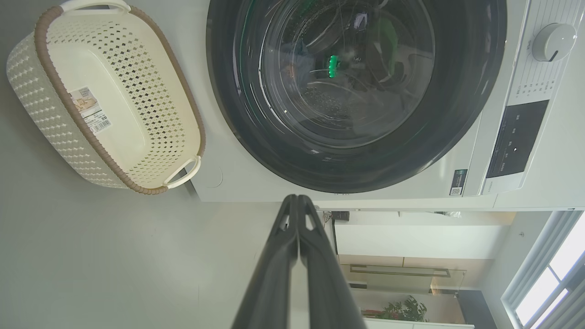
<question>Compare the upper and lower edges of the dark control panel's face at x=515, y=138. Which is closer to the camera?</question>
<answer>The upper edge.</answer>
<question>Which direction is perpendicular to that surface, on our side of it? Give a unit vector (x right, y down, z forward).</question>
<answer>x=-0.13, y=0.52, z=-0.84</answer>
